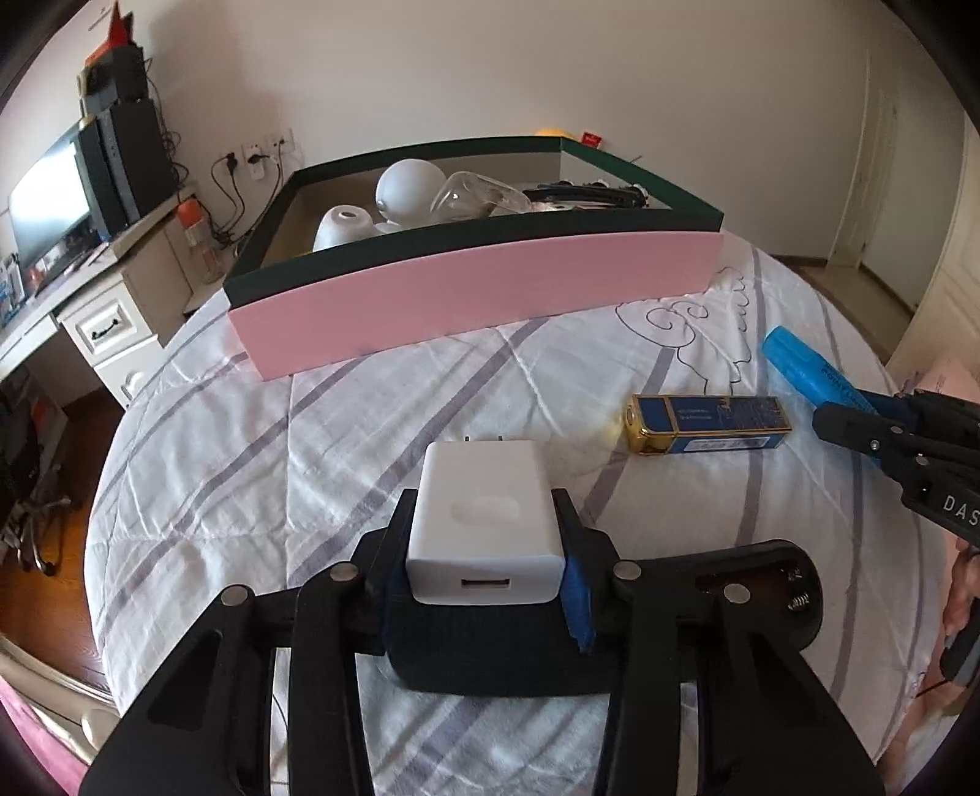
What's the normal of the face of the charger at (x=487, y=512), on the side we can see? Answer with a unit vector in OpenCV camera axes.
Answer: x=-0.01, y=-0.86, z=-0.51
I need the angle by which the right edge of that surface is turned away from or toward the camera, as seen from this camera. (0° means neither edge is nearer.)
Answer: 1° toward.
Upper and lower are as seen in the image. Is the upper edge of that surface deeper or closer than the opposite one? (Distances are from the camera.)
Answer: Deeper.
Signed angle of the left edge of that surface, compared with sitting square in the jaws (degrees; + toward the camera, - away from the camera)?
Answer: -2
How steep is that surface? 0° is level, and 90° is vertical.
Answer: 17°.
